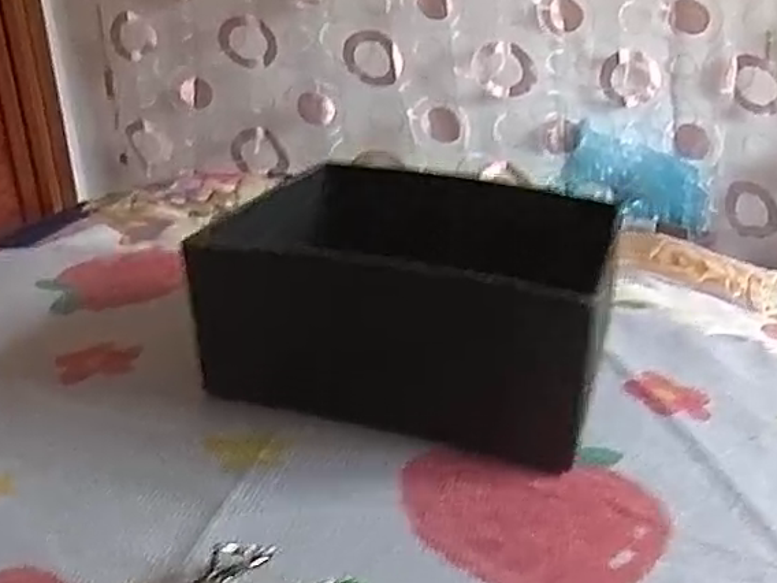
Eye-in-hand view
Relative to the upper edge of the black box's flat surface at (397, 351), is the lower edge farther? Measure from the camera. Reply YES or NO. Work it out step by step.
Normal (right, down, forward): (-0.31, 0.34, -0.89)
Result: YES
